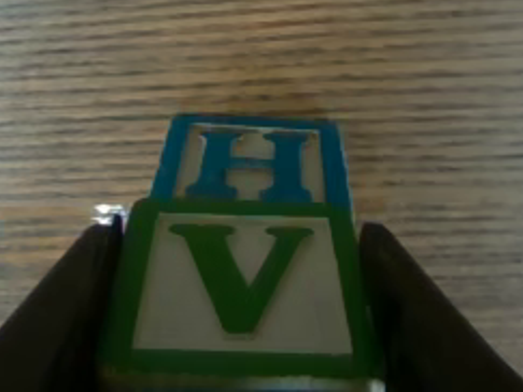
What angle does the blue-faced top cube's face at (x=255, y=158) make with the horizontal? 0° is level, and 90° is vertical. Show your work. Normal (right, down, forward): x=0.04, y=-0.81, z=-0.59
Up: x=0.00, y=0.57, z=-0.82
Result: 88°
